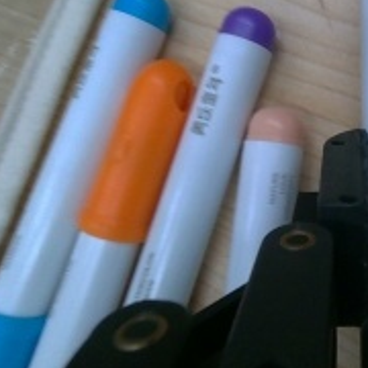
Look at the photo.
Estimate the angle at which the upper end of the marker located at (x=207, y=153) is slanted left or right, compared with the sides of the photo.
Right by 19 deg
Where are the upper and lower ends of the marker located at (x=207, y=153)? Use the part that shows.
(x=258, y=10) and (x=152, y=308)
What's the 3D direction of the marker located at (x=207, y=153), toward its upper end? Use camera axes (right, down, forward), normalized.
(0.30, -0.95, -0.13)
